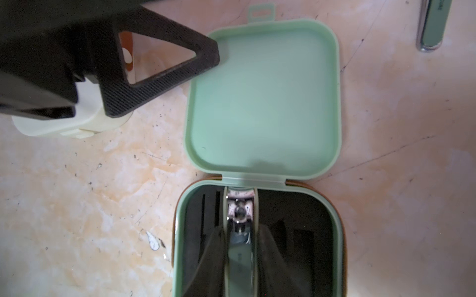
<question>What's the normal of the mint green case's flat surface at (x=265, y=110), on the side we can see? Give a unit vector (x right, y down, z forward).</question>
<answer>[-0.19, -0.09, -0.98]</answer>
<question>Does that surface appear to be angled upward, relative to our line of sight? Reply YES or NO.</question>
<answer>YES</answer>
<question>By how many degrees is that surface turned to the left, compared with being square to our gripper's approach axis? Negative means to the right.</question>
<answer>13</answer>
